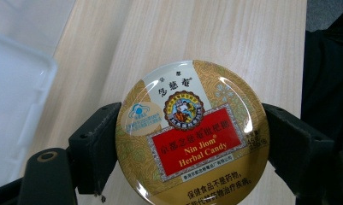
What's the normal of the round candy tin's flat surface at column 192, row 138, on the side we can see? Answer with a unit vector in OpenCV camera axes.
(0.03, -0.14, -0.99)
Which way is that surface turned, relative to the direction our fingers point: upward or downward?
upward
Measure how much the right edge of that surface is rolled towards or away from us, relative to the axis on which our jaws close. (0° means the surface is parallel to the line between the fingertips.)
away from us by 2 degrees
